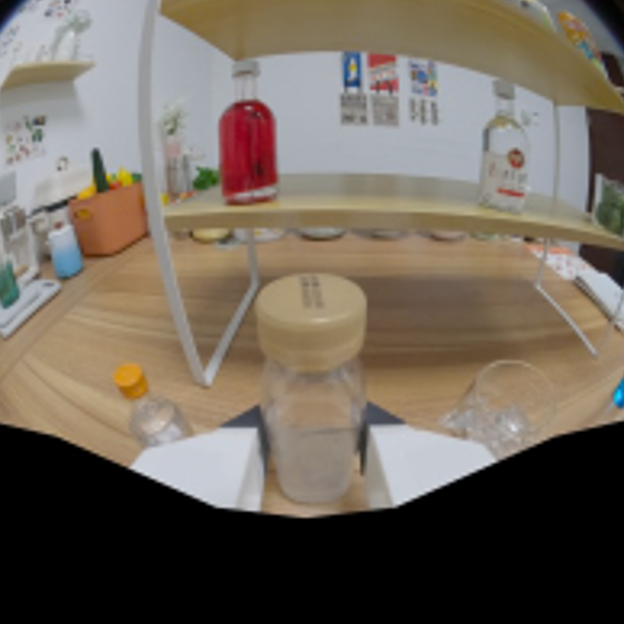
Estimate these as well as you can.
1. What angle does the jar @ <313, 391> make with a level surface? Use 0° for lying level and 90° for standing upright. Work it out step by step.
Ends: lower <315, 503>; upper <309, 274>
Axis, upper to lower (right, down, forward): (0.03, 0.92, 0.39)
Up: (-0.02, -0.83, -0.56)
Result: 79°
